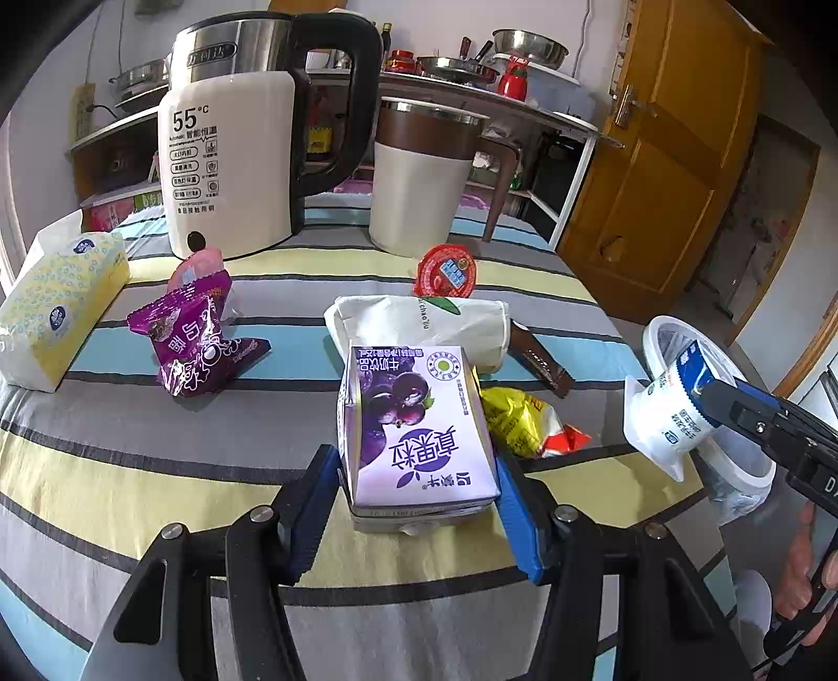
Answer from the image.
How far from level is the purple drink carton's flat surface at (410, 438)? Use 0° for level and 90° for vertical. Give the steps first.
Normal (right, down, forward): (0.11, -0.68, -0.72)
Up: (0.18, -0.73, -0.66)
Result: 6°.
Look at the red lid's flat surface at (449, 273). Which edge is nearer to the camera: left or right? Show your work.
Normal (right, down, forward): (0.40, 0.35, -0.84)
Result: Left.
